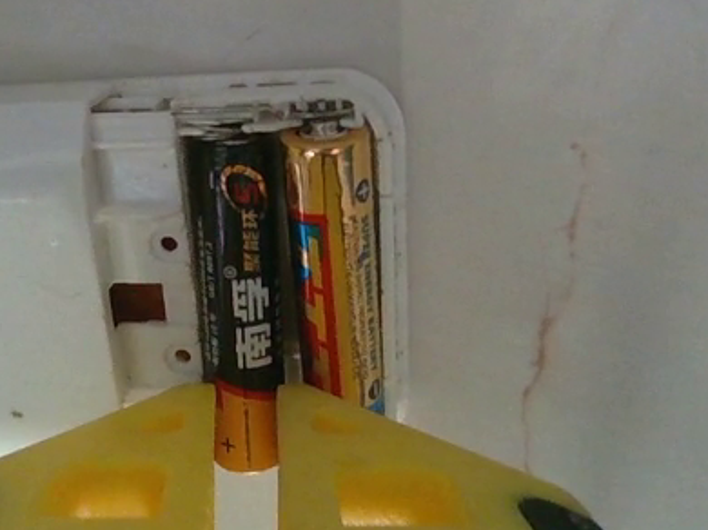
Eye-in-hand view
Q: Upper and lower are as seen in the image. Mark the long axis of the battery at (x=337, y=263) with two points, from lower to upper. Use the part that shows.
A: (x=346, y=414) and (x=328, y=119)
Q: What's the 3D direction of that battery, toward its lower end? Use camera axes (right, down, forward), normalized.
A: x=0.04, y=0.89, z=0.45
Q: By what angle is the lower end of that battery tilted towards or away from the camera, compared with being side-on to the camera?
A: 28 degrees away.
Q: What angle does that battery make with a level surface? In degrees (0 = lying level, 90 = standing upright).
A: 2 degrees.
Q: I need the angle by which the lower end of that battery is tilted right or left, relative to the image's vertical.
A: 3 degrees right.
